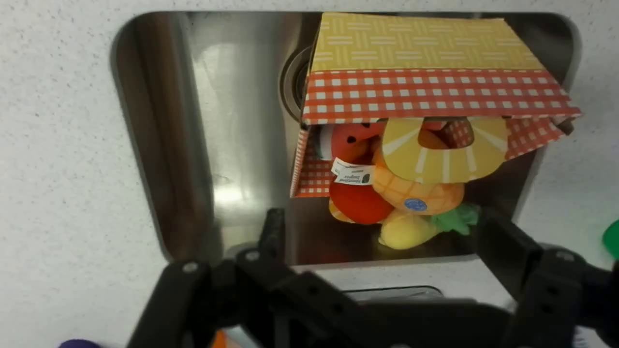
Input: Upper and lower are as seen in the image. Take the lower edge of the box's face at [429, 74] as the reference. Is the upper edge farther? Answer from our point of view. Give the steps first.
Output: Normal (right, down, forward): [0.04, -0.53, -0.85]
Result: yes
